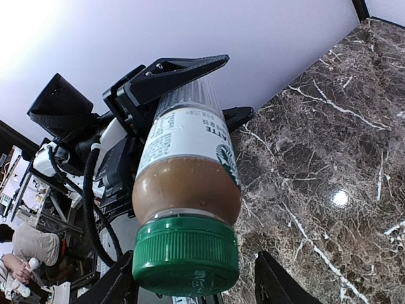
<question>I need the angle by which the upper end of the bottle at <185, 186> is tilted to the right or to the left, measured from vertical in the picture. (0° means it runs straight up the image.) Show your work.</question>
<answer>Ends: upper <190, 77>; lower <183, 296>
Result: To the right by 2°</answer>
